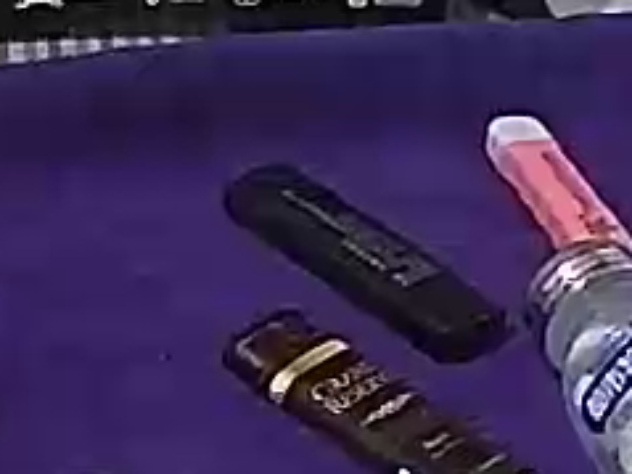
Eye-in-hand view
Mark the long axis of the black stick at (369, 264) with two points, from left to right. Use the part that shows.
(234, 178) and (501, 354)
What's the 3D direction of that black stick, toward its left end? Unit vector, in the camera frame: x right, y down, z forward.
x=-0.70, y=-0.46, z=0.55
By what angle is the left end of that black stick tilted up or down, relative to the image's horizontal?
up by 33°
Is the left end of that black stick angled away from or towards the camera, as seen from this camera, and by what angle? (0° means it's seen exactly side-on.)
away from the camera by 31°
